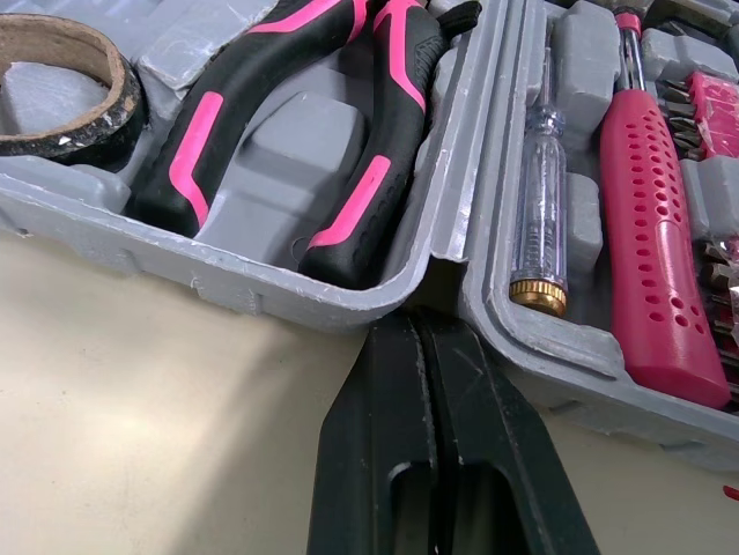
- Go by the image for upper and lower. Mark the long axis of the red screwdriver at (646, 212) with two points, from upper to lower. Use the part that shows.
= (619, 11) and (670, 406)
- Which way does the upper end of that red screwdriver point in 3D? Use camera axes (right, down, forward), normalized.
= [0.24, -0.81, 0.54]
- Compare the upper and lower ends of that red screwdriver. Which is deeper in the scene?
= the upper end
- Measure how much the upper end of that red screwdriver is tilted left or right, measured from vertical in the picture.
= 7° left
